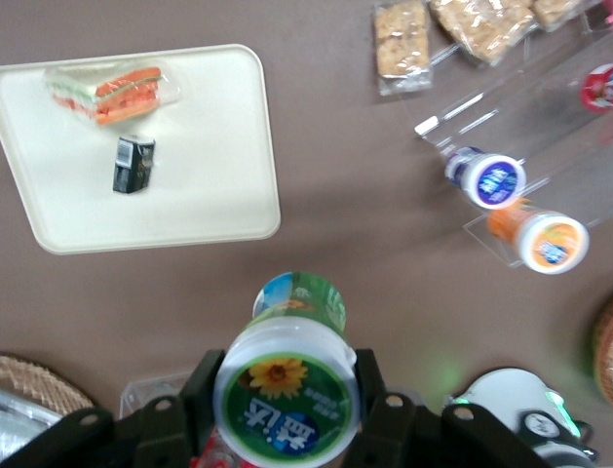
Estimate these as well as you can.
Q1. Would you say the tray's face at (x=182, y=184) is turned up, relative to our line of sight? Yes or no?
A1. no

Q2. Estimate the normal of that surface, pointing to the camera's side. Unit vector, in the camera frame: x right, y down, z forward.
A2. (-0.04, 0.33, -0.94)

